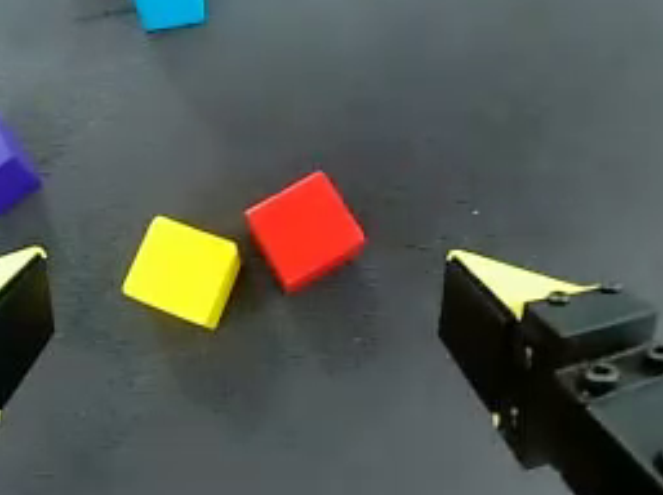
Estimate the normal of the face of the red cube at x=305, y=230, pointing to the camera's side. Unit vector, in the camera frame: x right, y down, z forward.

[0.07, -0.19, -0.98]

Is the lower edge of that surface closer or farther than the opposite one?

closer

